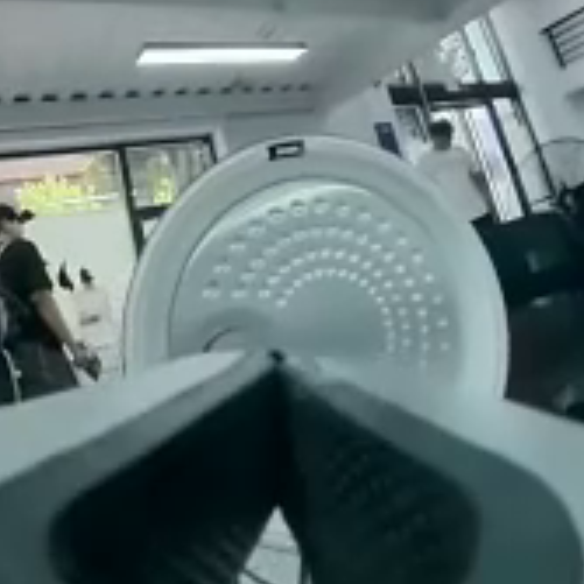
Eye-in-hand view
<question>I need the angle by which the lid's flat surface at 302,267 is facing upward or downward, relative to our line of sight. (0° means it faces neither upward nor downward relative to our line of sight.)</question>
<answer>1° downward</answer>
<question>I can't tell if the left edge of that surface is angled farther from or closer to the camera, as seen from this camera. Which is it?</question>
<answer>closer to the camera</answer>
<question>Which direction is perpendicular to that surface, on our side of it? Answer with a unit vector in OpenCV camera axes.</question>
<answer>x=0.38, y=0.06, z=-0.92</answer>
